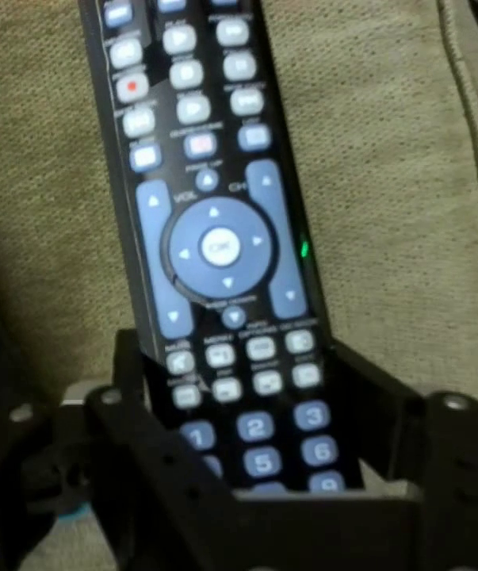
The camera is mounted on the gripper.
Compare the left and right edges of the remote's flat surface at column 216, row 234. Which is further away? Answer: right
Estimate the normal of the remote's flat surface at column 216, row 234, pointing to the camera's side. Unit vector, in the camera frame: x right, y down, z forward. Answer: x=0.18, y=-0.06, z=-0.98
